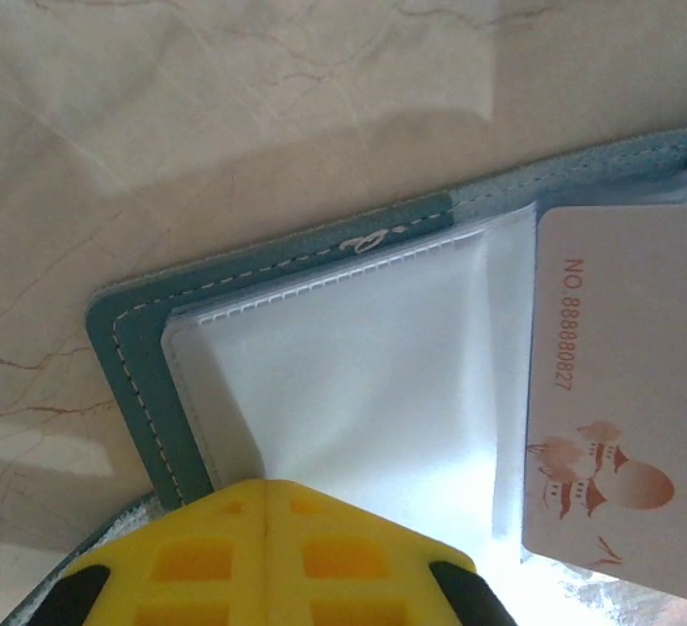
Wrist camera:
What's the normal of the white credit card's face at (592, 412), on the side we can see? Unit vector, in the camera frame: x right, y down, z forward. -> (-0.28, 0.42, -0.86)
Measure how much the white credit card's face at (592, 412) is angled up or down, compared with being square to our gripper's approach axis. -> down by 1°
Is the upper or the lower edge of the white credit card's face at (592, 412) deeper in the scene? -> lower
